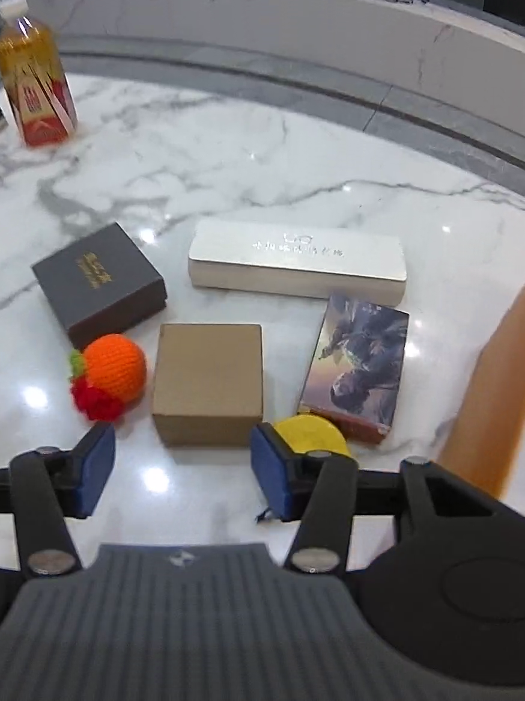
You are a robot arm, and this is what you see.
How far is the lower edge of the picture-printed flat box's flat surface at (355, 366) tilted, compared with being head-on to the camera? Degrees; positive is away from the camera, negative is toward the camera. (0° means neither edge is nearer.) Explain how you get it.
Normal (right, down, forward): [0.04, -0.52, -0.85]
Result: -30
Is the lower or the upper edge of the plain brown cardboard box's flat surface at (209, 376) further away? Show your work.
Normal (right, down, forward): [0.04, -0.52, -0.85]
Result: the upper edge
